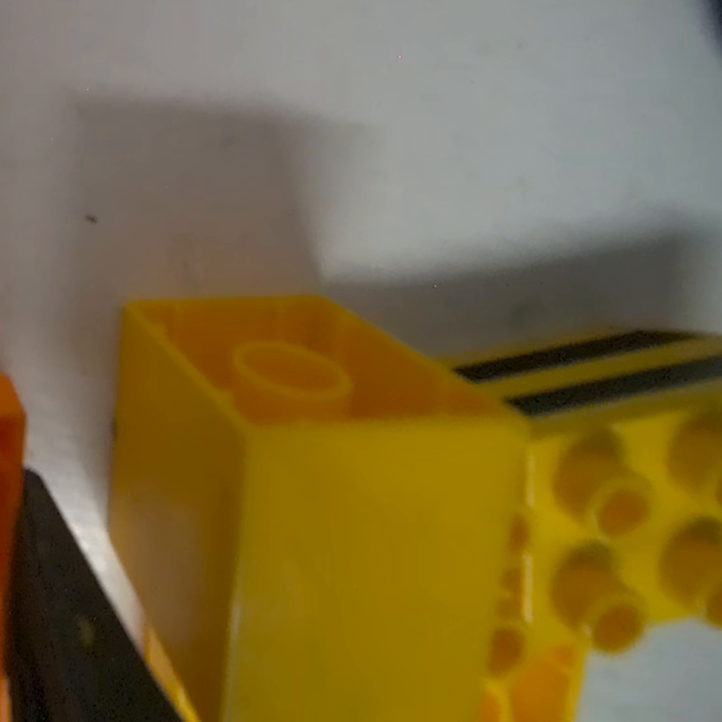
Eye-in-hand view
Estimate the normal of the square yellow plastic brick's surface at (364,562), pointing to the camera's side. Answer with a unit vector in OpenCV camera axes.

(0.60, 0.39, -0.69)

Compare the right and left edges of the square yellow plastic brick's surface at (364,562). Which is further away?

The right edge

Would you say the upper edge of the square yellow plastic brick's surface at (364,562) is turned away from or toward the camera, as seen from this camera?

Toward the camera

